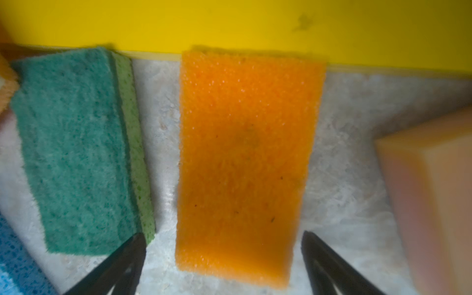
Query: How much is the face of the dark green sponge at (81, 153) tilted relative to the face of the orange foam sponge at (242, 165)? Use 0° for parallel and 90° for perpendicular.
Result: 1°
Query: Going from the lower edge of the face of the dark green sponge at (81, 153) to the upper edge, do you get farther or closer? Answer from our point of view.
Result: Closer
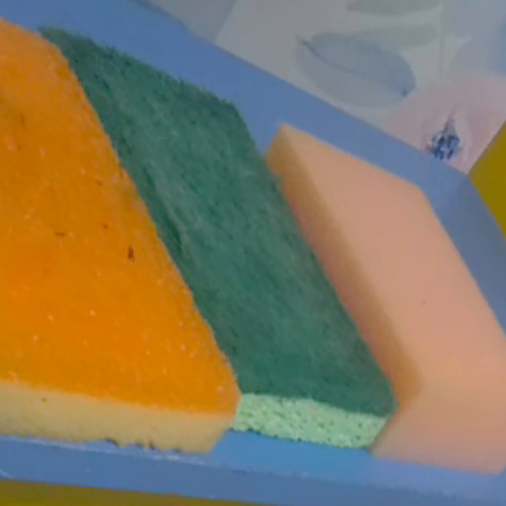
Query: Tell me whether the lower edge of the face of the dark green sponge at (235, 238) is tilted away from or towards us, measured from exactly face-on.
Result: Towards
